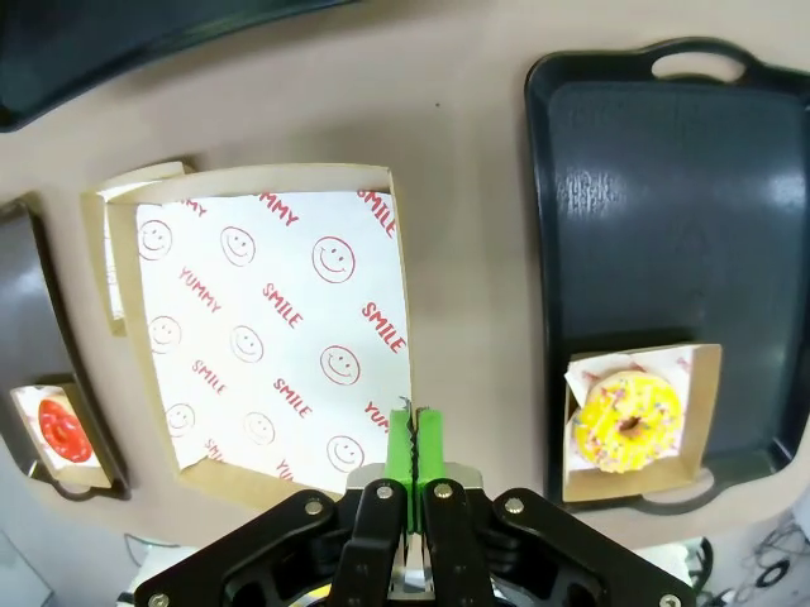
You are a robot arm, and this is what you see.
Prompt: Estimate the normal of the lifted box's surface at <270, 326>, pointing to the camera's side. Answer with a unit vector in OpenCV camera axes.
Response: [-0.23, 0.30, -0.93]

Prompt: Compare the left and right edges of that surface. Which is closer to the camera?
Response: Right

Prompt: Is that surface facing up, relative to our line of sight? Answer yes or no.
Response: No

